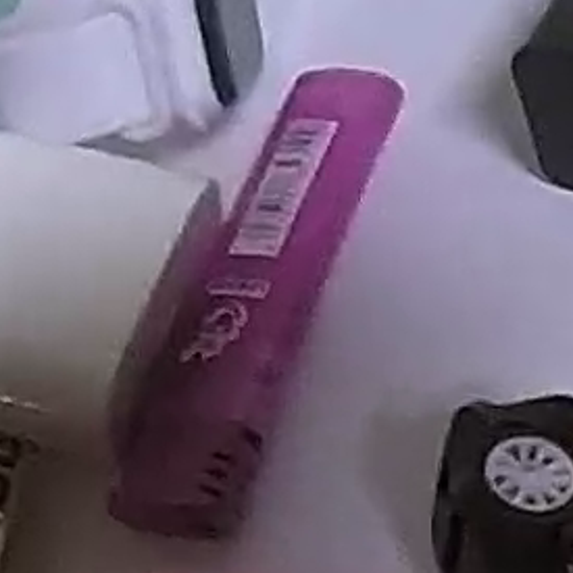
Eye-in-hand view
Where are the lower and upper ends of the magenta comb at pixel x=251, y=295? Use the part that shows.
x=154, y=533 and x=363, y=65

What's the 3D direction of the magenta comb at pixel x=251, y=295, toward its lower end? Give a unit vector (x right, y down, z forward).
x=-0.34, y=0.83, z=-0.43

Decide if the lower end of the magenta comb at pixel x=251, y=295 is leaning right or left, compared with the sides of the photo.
left

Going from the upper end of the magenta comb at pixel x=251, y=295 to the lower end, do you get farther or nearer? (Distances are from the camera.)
nearer

